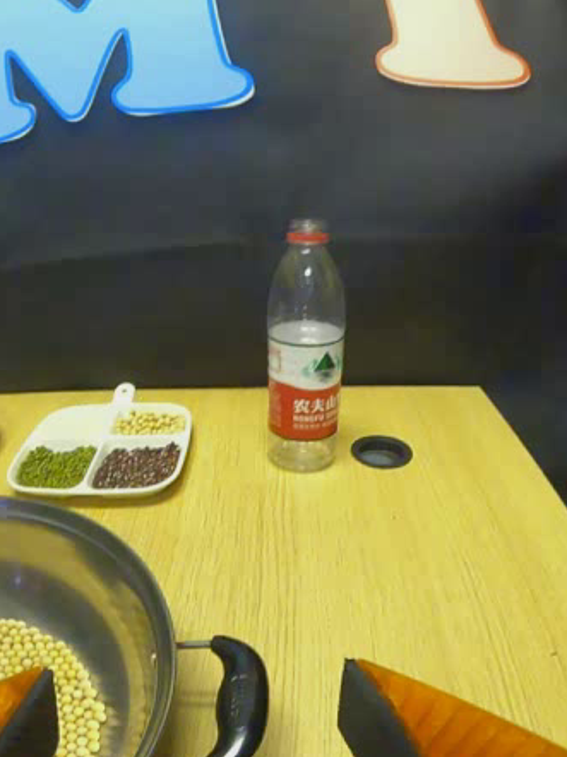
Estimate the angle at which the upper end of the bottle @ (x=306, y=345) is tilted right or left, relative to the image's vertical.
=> 0 deg
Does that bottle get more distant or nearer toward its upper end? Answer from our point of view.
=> Nearer
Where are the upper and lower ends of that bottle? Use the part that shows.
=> (x=304, y=219) and (x=303, y=470)
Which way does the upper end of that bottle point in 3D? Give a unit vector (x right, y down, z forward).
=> [0.01, -0.98, -0.22]
